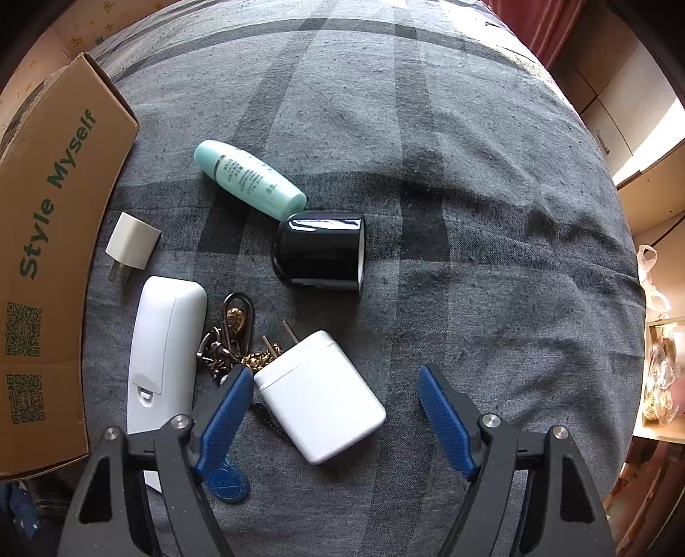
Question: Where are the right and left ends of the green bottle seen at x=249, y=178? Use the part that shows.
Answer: x=301, y=213 and x=197, y=146

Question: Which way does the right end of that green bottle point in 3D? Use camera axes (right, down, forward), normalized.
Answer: [0.79, 0.60, -0.12]

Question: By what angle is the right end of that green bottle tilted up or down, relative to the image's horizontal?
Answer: 33 deg down

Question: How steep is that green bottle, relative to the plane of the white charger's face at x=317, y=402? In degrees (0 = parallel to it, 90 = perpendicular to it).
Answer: 10 deg

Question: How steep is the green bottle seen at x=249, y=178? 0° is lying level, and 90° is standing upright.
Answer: 3 deg

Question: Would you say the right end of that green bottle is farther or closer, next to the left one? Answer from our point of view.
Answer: closer

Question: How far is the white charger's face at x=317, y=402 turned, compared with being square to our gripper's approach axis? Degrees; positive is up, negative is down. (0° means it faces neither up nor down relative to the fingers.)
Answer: 31

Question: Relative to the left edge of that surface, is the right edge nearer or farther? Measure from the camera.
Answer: nearer

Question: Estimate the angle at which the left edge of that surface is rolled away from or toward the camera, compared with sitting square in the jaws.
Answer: 6 deg away

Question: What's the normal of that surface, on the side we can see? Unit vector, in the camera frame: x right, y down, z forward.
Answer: [-0.08, -0.35, -0.93]

